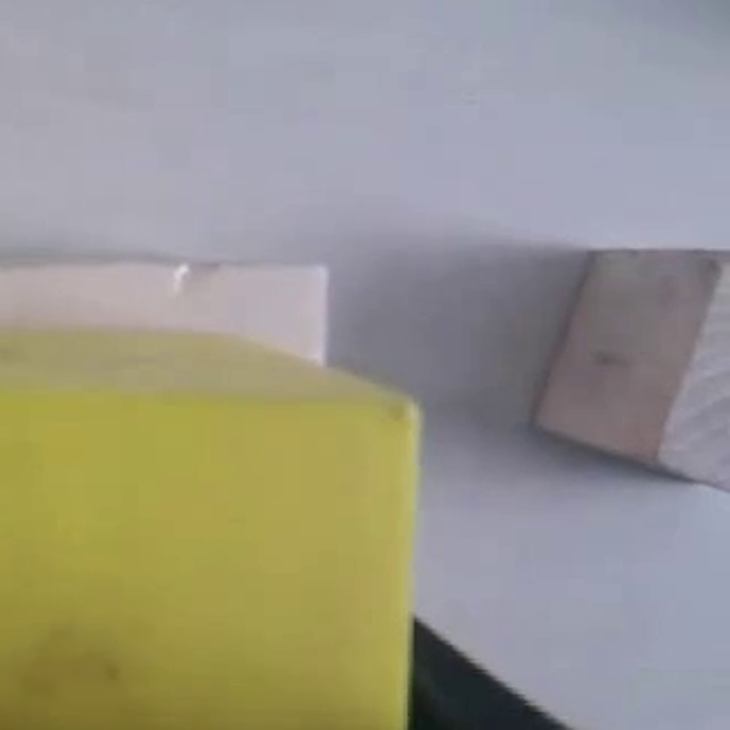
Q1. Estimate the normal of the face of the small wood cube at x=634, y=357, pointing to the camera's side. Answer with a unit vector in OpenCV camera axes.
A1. [-0.88, -0.29, -0.38]

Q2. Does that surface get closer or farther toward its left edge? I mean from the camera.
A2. farther

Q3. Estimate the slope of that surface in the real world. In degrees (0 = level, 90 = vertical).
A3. 88 degrees

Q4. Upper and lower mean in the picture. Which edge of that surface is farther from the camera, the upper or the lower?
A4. upper

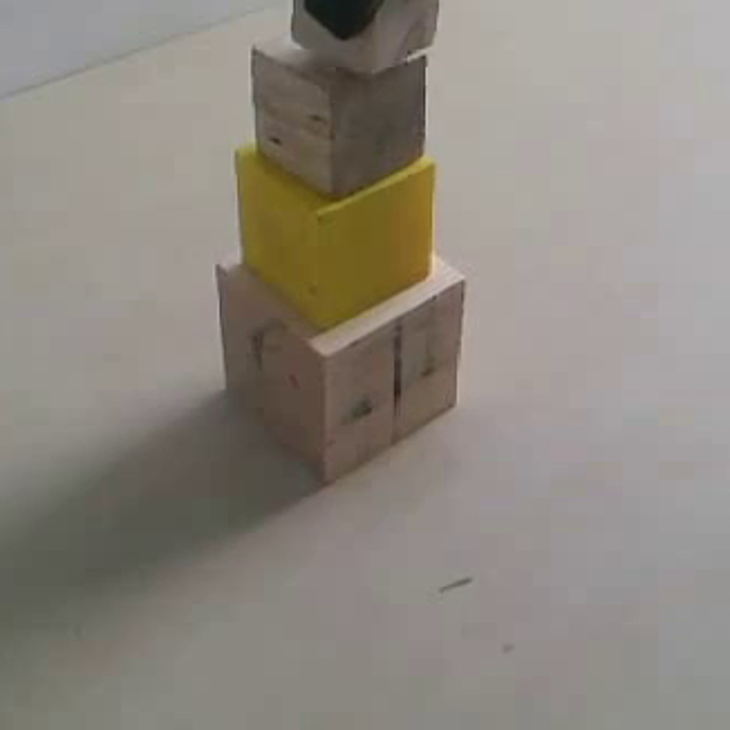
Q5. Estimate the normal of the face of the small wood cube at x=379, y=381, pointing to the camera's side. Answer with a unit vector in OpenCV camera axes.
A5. [0.63, 0.54, -0.56]

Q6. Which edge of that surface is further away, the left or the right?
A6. right

